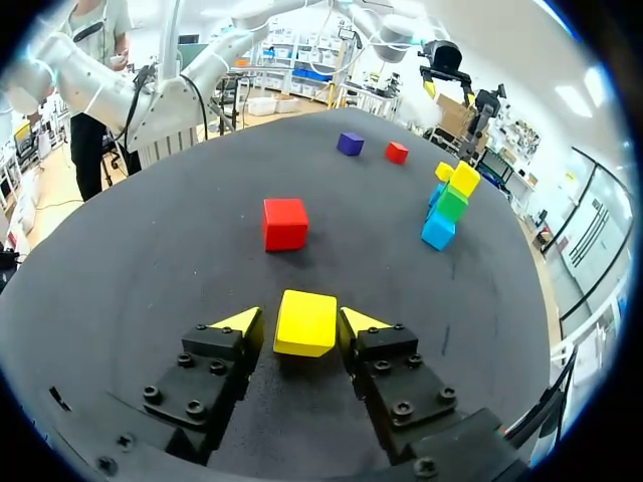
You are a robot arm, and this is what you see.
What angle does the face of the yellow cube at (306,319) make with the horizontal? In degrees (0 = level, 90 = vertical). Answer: 5 deg
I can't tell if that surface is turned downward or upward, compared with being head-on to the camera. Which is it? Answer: upward
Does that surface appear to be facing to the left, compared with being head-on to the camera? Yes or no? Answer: no
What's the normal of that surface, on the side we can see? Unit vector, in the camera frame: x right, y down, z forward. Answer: x=0.19, y=-0.72, z=-0.67
